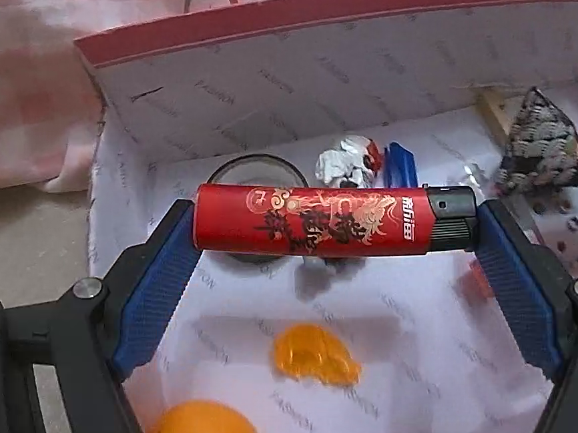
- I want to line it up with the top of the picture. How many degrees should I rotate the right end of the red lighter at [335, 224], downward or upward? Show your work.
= Ends: right [477, 219]; left [192, 217]
Result: 0°
